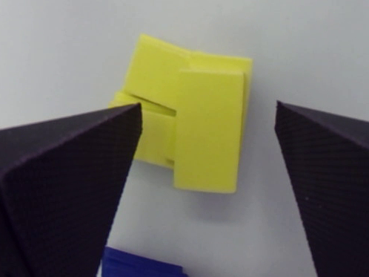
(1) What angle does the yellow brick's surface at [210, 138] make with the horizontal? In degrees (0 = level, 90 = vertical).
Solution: 1°
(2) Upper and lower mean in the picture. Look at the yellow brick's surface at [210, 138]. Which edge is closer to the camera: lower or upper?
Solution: the upper edge
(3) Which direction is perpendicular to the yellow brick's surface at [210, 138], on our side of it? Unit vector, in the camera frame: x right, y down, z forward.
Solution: x=-0.17, y=0.26, z=-0.95
